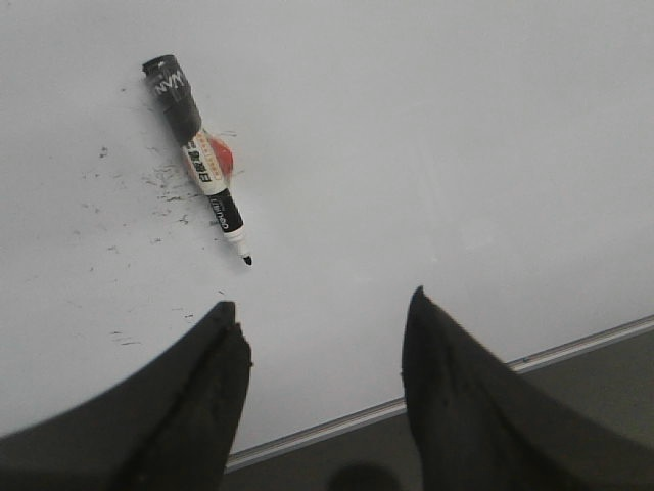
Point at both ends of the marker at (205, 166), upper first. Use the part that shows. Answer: (158, 57) and (248, 265)
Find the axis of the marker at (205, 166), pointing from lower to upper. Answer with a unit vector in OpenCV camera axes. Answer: x=-0.27, y=-0.82, z=-0.51
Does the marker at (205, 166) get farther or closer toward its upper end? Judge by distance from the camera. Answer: Closer.
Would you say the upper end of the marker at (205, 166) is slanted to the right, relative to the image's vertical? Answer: Nope.
